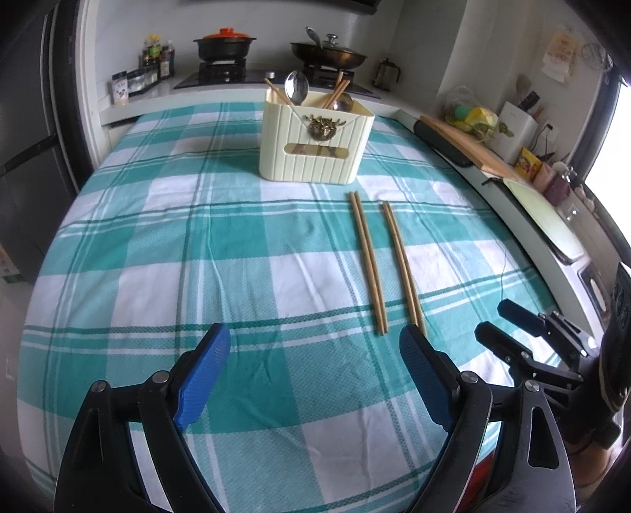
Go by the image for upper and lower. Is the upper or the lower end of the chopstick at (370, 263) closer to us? the lower end
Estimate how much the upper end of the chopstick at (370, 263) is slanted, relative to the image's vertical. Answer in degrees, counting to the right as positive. -12
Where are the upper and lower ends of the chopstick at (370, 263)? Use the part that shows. (353, 192) and (383, 334)
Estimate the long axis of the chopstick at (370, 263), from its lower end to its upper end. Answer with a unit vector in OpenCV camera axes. (-0.03, -0.76, 0.64)
